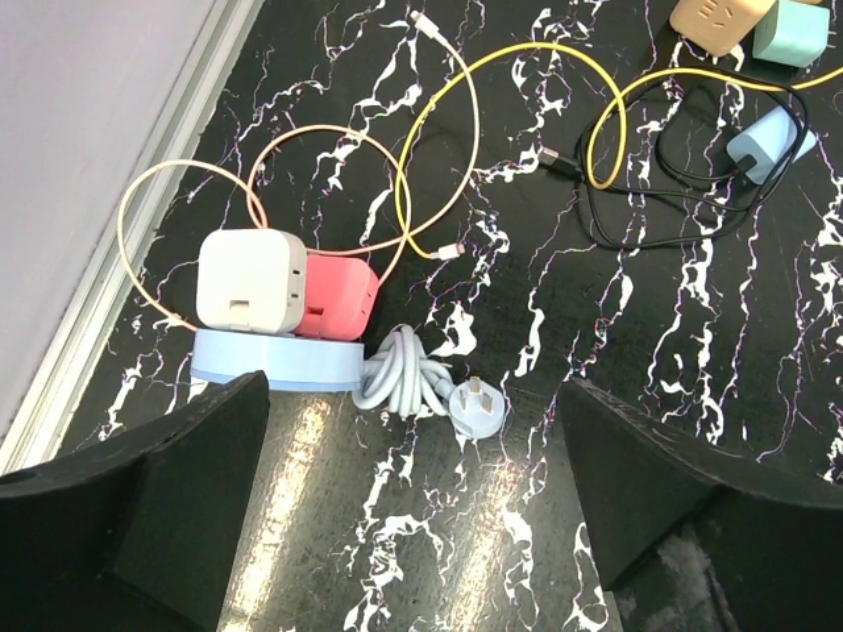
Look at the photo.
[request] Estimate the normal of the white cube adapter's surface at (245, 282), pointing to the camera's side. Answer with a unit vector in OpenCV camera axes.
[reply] (-0.36, 0.01, -0.93)
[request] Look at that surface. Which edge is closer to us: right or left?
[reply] The right edge
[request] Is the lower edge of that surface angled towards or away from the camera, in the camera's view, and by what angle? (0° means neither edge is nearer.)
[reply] 3° towards the camera
